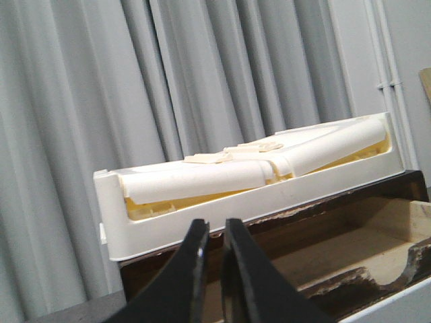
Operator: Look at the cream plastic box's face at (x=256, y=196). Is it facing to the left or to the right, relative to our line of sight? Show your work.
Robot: Normal (right, down, forward): x=0.32, y=-0.10, z=-0.94
Result: to the right
